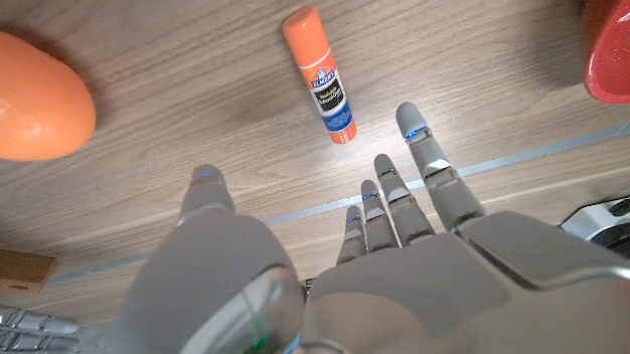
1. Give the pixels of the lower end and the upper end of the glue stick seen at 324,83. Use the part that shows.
348,142 and 295,12
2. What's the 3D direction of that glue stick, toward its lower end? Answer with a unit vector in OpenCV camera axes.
x=0.42, y=0.57, z=0.70
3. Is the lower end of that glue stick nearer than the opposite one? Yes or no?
No
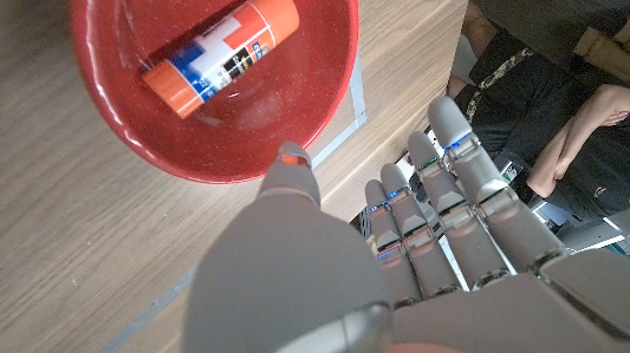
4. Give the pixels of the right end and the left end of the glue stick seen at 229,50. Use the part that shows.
296,9 and 157,94
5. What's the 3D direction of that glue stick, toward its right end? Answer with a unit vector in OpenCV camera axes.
x=0.74, y=-0.63, z=0.26
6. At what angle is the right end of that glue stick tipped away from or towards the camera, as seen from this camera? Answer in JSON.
{"direction": "away", "degrees": 16}
